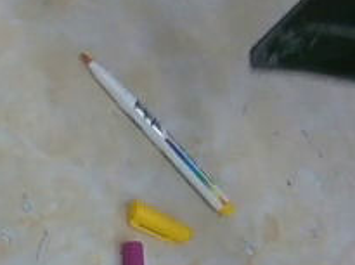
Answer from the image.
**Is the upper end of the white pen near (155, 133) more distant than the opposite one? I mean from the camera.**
No.

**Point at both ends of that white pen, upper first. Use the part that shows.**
(82, 54) and (230, 214)

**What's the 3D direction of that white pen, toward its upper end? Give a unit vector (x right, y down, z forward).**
(-0.65, -0.74, -0.17)

